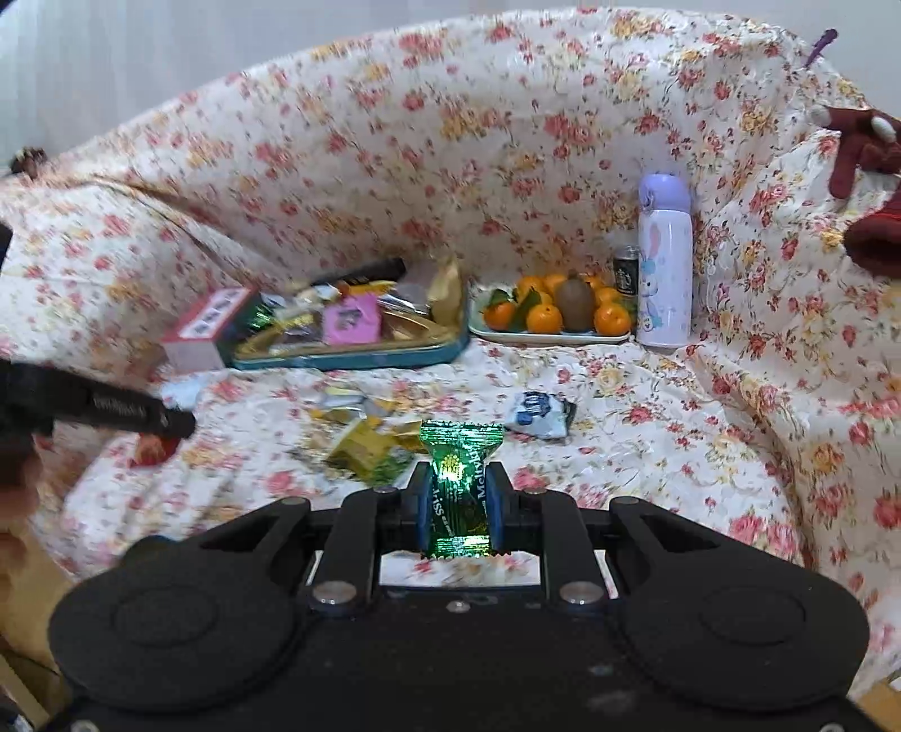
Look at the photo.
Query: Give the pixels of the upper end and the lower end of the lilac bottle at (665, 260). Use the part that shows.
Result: (663, 174) and (662, 347)
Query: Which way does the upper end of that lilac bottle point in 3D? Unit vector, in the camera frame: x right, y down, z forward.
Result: x=-0.02, y=-0.98, z=-0.21
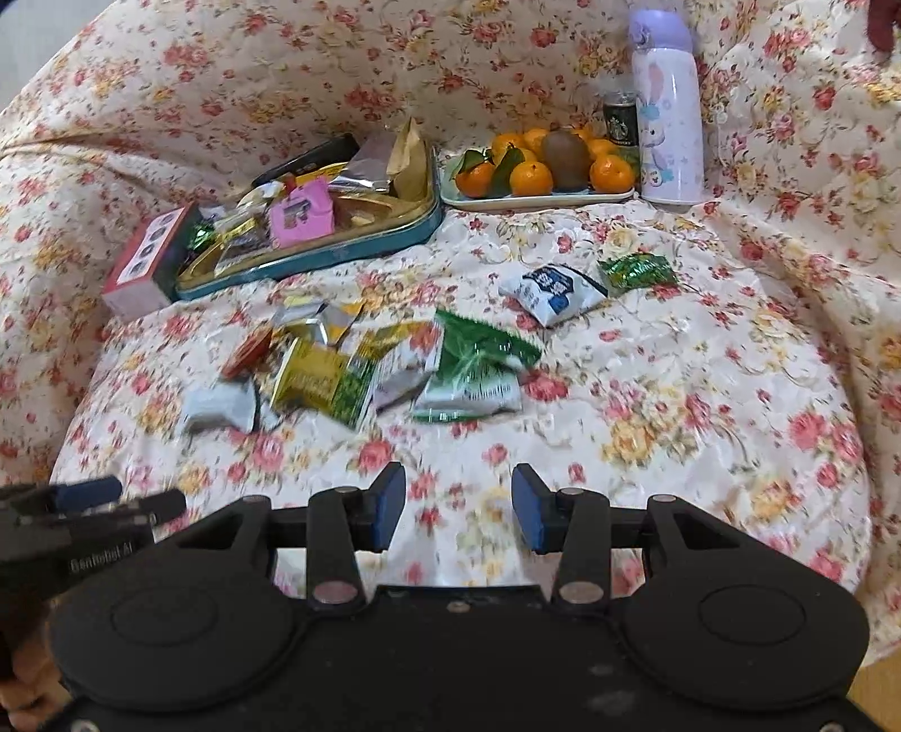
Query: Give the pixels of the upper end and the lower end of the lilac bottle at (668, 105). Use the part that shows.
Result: (652, 9) and (675, 204)
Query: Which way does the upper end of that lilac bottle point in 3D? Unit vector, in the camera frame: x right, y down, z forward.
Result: x=-0.16, y=-0.86, z=-0.48
